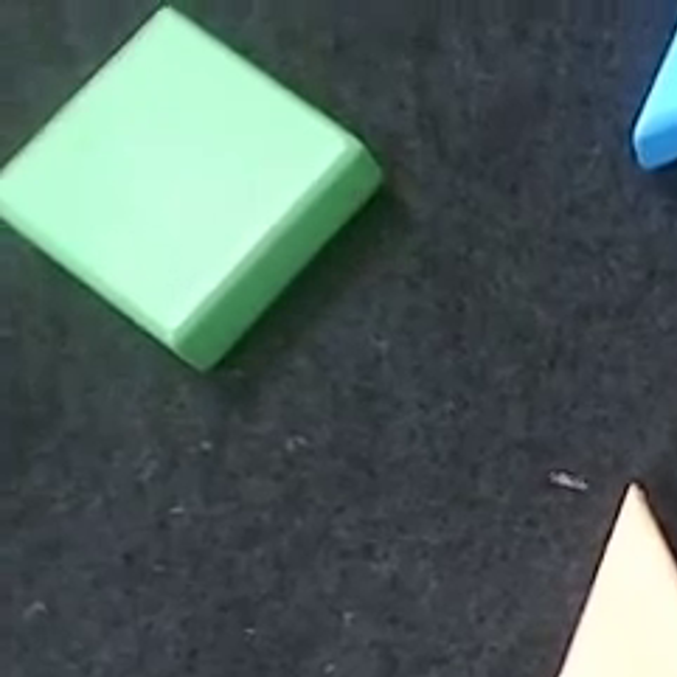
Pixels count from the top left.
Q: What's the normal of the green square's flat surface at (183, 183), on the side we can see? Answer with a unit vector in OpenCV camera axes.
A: x=-0.37, y=-0.41, z=-0.83
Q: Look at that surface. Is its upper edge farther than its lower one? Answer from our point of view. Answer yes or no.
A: yes
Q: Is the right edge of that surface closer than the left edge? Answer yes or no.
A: yes
